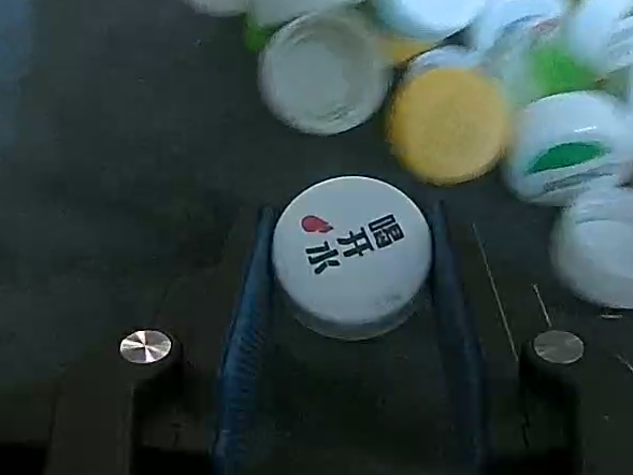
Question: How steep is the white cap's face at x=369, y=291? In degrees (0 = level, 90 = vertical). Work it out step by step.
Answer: Normal (right, down, forward): (0.00, -0.49, -0.87)
Up: (0.15, -0.46, -0.88)
Result: 9 deg.

